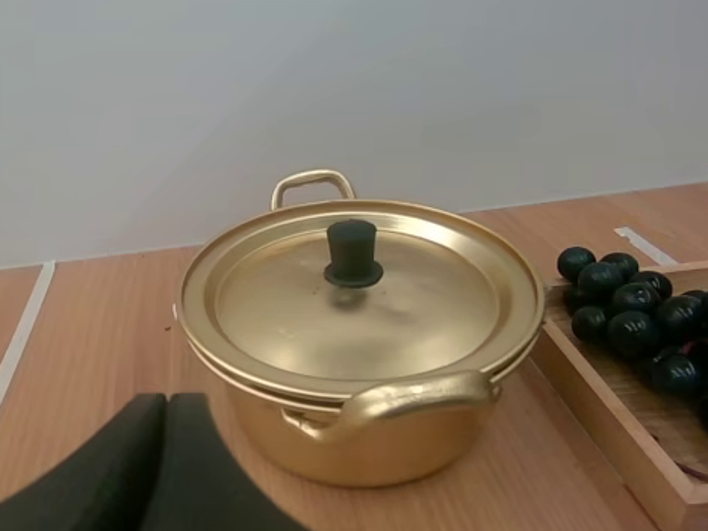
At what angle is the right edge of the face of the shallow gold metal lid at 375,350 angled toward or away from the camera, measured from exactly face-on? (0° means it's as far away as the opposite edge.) 4 degrees away
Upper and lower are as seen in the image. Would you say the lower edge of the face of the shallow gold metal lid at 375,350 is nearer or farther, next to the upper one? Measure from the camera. nearer
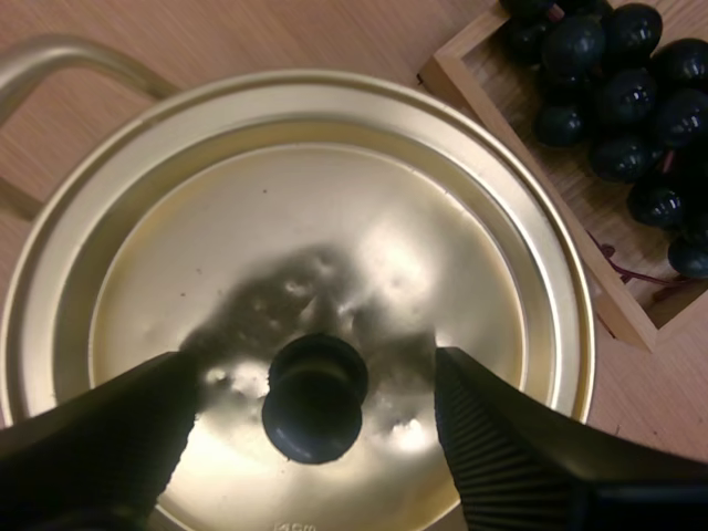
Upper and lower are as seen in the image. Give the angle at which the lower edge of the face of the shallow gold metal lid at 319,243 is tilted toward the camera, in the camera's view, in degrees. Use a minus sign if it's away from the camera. -3
